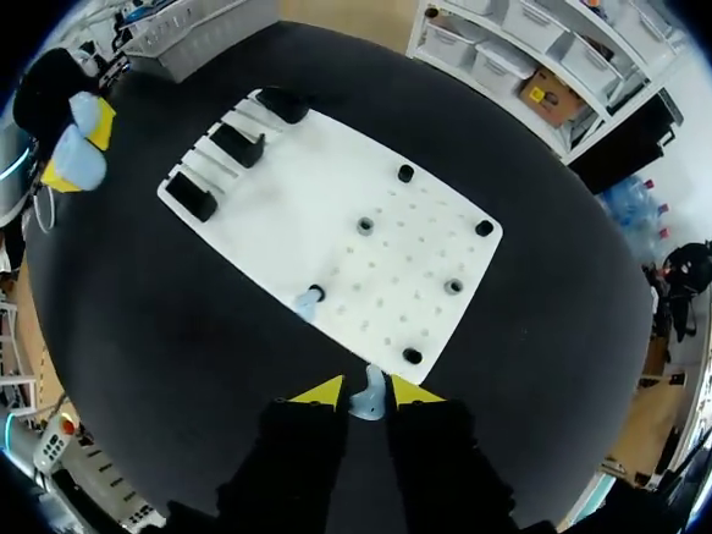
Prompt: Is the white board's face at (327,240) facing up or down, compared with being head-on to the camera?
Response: Up.

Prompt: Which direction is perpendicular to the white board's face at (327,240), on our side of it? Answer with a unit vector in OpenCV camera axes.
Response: x=0.04, y=-0.20, z=-0.98

